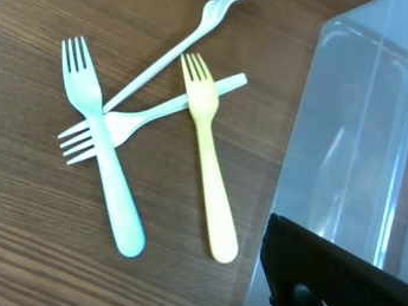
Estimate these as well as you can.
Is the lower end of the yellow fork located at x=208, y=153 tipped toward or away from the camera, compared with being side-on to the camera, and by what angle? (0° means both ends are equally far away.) 5° away from the camera.
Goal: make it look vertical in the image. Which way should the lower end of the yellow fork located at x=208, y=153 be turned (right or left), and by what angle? Turn it 8° left.
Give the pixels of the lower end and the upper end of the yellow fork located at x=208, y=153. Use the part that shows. x=224, y=262 and x=194, y=53
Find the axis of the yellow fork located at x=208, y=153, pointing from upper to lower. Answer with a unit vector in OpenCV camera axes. (0.12, 0.99, 0.09)
